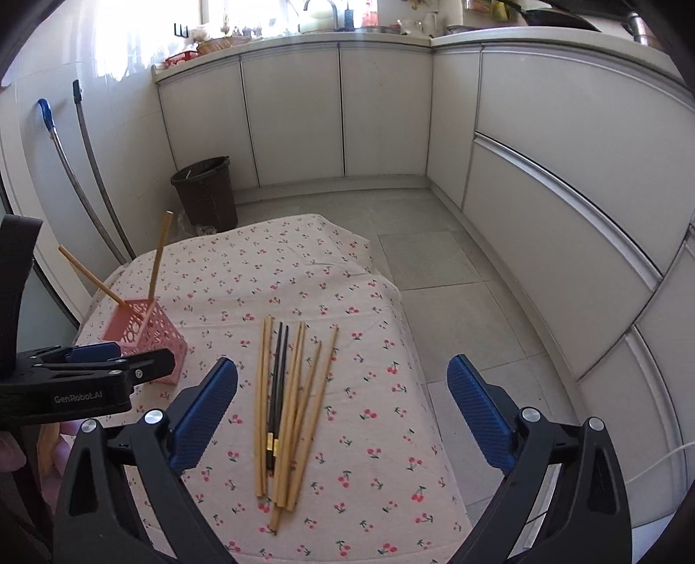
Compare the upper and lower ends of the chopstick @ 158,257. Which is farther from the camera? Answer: Lower
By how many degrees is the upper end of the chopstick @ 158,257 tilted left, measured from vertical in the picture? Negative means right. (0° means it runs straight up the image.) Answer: -13
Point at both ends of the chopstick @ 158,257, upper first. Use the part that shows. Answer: 170,211 and 149,303
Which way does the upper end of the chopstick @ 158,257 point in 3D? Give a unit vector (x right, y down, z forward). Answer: (0.39, -0.90, -0.17)
